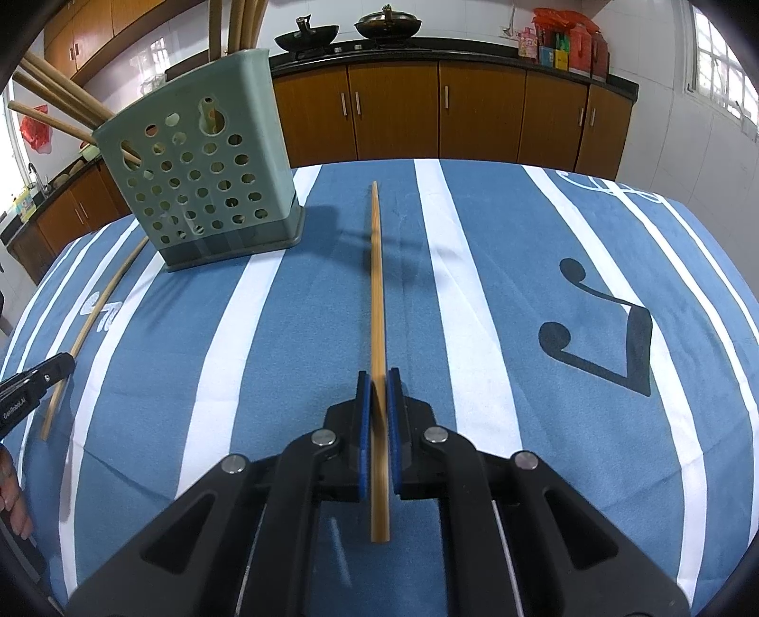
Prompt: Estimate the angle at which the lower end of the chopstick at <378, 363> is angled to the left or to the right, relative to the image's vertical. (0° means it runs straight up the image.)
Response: right by 1 degree

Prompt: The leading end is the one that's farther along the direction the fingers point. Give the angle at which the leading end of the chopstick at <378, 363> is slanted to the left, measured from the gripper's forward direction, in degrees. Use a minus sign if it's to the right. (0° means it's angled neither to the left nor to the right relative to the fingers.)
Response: 1

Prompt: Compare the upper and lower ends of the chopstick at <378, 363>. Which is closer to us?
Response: lower

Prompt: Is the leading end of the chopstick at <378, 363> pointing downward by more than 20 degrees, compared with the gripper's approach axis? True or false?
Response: false

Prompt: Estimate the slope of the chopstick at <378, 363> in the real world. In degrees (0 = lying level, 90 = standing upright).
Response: 1 degree

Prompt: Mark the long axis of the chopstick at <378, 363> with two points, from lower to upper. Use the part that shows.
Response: <381, 542> and <375, 181>

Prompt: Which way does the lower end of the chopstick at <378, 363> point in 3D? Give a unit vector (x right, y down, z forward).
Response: [0.02, 0.75, -0.66]

